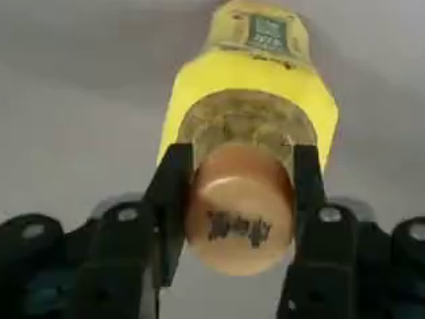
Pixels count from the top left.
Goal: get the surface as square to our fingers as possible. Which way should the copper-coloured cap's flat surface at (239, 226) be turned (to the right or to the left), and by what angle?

turn it 5 degrees left

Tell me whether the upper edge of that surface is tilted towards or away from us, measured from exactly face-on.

towards

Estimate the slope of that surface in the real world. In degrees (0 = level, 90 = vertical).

0 degrees

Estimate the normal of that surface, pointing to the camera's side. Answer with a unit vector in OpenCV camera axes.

x=-0.04, y=0.36, z=-0.93

